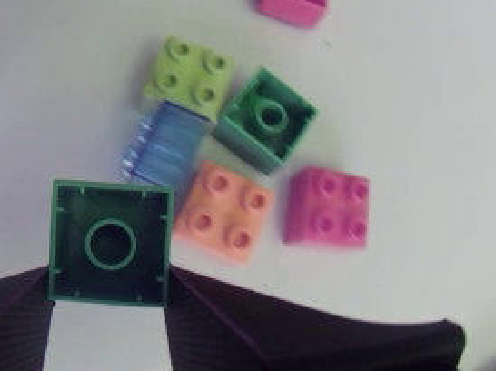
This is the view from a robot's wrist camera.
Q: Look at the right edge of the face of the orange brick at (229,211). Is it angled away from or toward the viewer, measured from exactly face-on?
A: away from the viewer
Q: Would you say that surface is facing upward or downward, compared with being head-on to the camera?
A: upward
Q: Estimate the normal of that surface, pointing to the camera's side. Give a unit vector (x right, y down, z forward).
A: [0.34, -0.22, -0.91]
